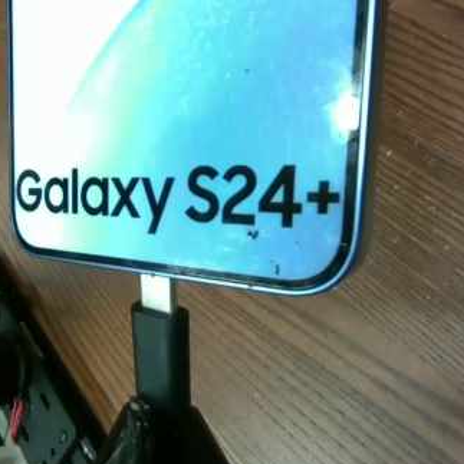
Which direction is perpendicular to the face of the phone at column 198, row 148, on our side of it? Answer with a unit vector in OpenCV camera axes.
(-0.44, 0.02, -0.90)
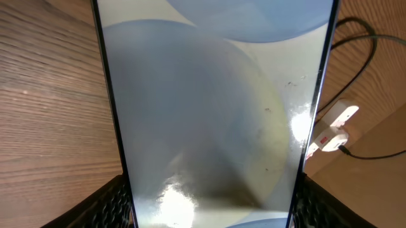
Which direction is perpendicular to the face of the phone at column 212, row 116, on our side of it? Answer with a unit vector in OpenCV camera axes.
(-0.05, 0.38, -0.92)
